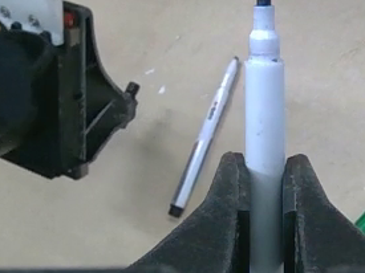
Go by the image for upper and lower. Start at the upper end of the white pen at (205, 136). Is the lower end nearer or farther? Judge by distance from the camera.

Nearer.

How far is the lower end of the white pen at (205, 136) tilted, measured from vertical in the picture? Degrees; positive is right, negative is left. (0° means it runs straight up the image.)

-22

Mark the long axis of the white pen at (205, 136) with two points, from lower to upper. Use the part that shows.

(173, 216) and (237, 57)

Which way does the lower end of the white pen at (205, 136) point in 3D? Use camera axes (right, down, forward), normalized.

[-0.37, 0.90, -0.21]

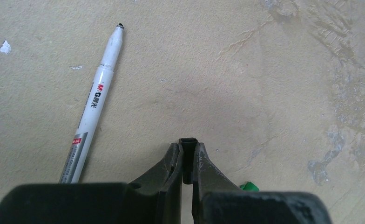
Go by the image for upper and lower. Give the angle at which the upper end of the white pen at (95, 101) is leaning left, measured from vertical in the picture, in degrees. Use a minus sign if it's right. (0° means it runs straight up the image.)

-18

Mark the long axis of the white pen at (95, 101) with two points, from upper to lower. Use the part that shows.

(120, 23) and (69, 184)

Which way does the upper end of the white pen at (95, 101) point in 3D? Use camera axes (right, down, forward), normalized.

[0.30, -0.95, -0.02]

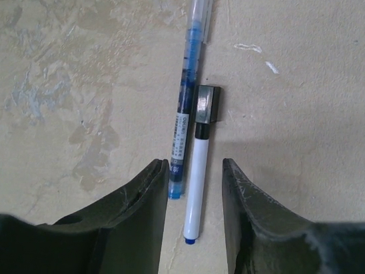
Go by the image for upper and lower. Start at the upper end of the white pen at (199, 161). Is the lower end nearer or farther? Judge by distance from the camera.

Farther.

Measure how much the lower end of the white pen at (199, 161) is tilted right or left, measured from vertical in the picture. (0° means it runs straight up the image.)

7° left.

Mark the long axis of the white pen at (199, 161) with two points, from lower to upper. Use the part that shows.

(189, 244) and (208, 85)

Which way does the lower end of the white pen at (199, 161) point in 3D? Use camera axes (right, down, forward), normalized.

[-0.10, 0.96, 0.26]

